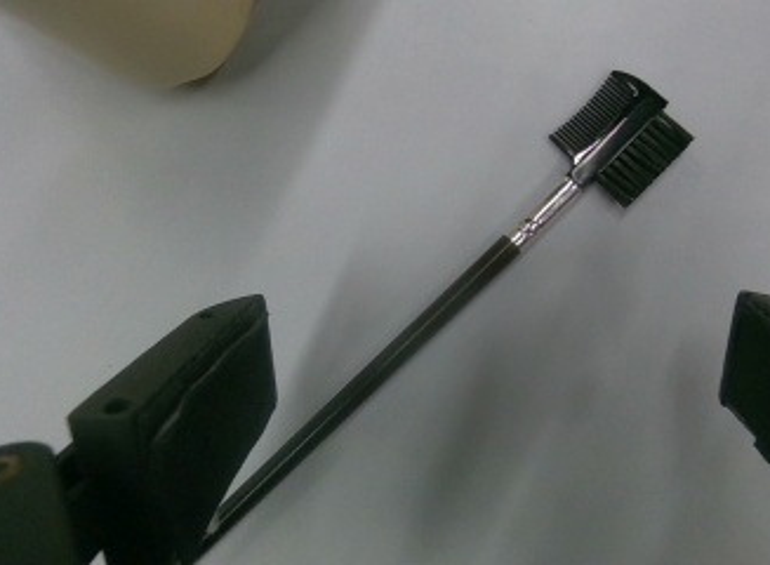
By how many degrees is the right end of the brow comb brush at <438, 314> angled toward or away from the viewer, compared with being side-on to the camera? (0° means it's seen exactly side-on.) toward by 5 degrees
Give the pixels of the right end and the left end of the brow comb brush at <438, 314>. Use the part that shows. <665, 100> and <195, 543>
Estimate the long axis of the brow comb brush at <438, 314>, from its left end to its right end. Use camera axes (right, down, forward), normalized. (0.72, -0.69, -0.09)
